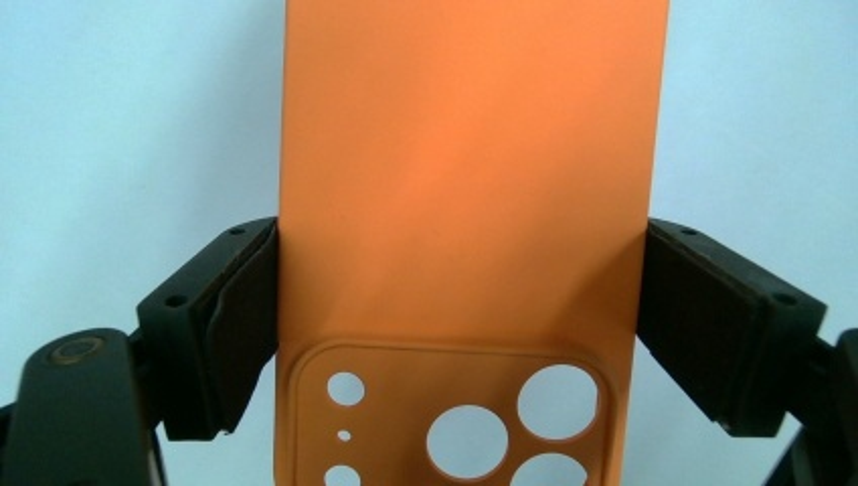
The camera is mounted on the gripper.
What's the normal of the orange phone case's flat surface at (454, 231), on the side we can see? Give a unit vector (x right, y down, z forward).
(0.03, 0.08, -1.00)
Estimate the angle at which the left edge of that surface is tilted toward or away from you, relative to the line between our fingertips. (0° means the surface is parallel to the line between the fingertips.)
Toward me by 2 degrees.
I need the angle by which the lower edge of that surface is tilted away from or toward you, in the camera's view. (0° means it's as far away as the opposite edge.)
Away from me by 3 degrees.
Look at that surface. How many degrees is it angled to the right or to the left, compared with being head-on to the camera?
To the right by 5 degrees.
